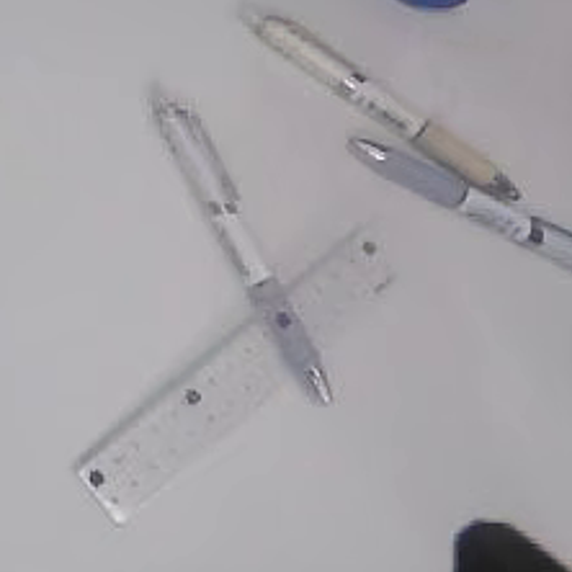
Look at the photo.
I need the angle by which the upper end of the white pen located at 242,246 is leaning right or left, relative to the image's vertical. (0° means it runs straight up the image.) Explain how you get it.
Ends: upper 161,89; lower 325,404
Result: 27 deg left

